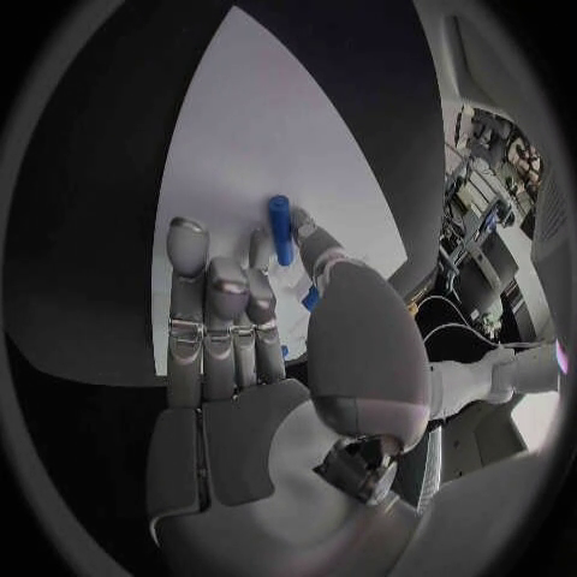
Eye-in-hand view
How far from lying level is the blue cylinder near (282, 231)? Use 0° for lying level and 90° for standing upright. 3 degrees
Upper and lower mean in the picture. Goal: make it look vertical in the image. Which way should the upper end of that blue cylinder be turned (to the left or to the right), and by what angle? turn it to the right by 8 degrees
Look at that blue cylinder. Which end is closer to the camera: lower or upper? the upper end
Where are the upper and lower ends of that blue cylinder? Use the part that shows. (277, 195) and (286, 266)
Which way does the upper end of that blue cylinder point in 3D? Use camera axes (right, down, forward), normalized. [-0.10, -0.56, -0.82]
